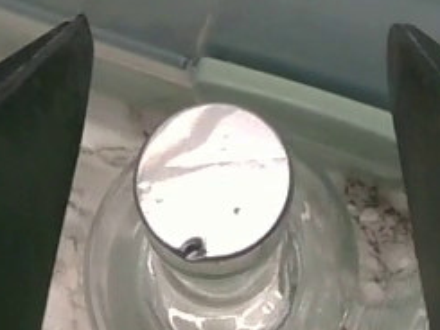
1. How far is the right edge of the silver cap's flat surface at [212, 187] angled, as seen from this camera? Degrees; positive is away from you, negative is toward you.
-3
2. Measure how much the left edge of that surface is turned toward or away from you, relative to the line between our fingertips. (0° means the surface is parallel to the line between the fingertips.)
toward by 2°
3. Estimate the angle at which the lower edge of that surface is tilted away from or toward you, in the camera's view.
toward by 15°
